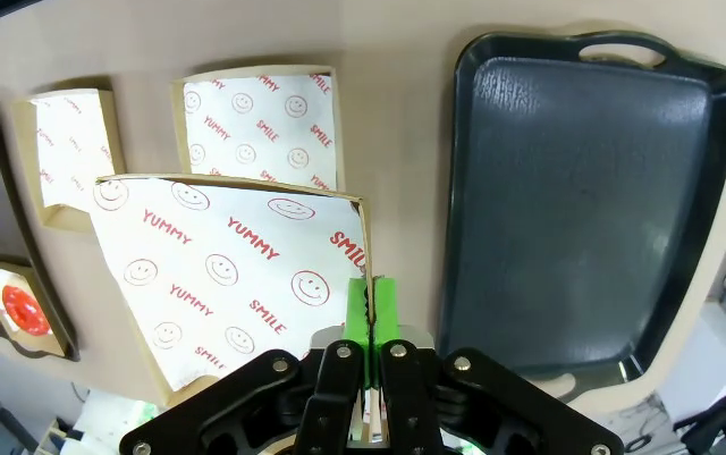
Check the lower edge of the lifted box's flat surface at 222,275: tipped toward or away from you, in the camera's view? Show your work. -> Normal (right, down, forward): x=-0.08, y=0.43, z=-0.90
Result: away
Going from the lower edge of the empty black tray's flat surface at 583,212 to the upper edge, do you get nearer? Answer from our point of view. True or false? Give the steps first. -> Normal (right, down, forward): x=-0.05, y=0.50, z=-0.87
Result: true
